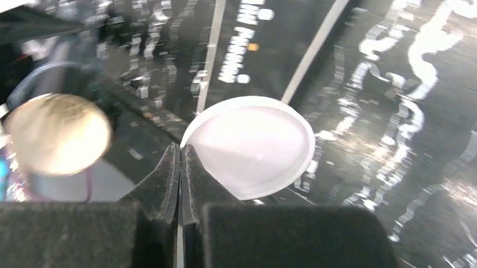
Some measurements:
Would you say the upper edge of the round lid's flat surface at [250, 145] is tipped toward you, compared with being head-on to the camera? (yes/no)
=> yes
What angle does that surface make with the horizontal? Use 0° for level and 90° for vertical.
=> 39°
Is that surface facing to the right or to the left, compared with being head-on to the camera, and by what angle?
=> to the right by 8°
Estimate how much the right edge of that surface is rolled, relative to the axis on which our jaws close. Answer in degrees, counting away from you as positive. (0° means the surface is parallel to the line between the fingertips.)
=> -4
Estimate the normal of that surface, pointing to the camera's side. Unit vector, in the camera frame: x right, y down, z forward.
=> x=0.08, y=0.53, z=-0.84
